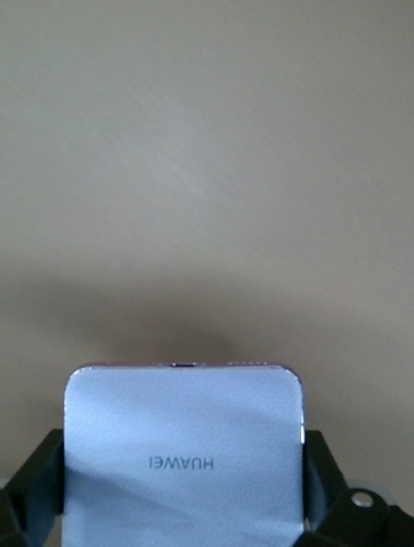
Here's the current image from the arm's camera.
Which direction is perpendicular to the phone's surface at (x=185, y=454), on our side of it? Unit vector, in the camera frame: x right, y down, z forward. [-0.04, -0.16, -0.99]
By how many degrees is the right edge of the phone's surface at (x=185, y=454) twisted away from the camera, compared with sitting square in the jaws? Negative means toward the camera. -1
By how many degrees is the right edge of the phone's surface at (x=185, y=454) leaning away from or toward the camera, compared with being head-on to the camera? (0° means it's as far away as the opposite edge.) 5° toward
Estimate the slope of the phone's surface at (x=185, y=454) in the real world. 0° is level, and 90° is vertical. 16°
